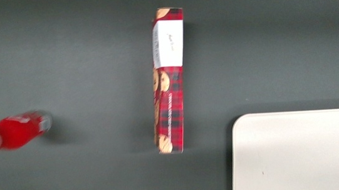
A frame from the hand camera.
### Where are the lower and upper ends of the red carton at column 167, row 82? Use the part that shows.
column 168, row 152 and column 166, row 7

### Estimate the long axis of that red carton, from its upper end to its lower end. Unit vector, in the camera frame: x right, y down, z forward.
(0.02, 1.00, 0.03)

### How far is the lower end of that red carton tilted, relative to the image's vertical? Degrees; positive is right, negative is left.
1

